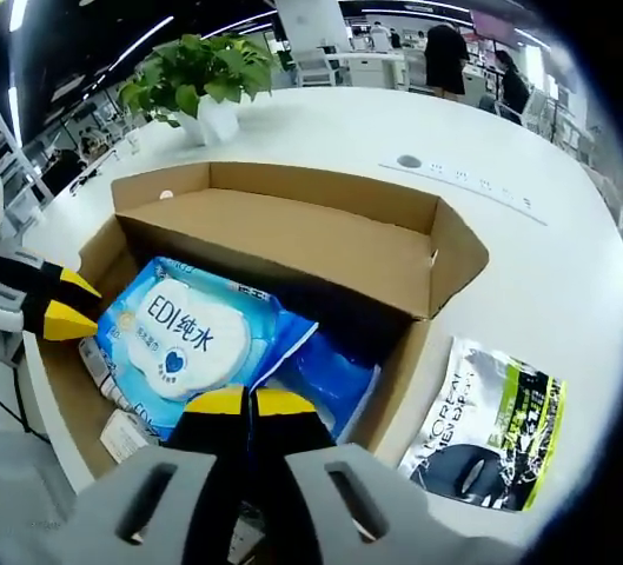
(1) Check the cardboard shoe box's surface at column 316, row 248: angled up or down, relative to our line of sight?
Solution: Up
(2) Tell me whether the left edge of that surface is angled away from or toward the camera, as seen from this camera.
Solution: Toward
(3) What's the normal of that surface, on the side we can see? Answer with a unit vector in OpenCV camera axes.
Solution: x=0.12, y=-0.86, z=-0.50
